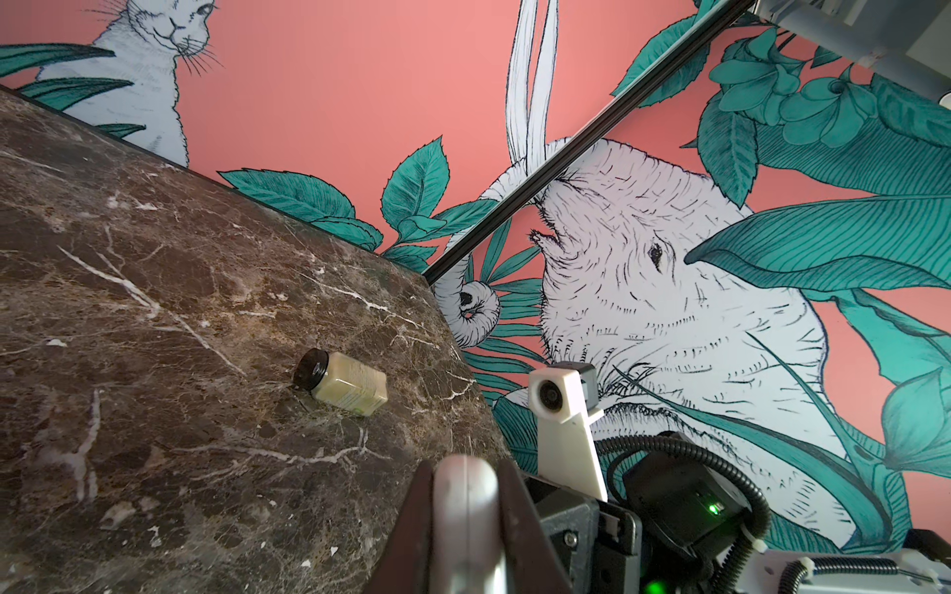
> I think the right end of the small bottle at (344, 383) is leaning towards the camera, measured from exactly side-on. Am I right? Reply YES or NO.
NO
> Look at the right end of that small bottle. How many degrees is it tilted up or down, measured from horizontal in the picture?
25 degrees down.
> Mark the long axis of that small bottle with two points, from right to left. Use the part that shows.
(386, 402) and (299, 362)
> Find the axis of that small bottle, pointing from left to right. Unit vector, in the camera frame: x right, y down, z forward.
x=0.60, y=0.50, z=0.63
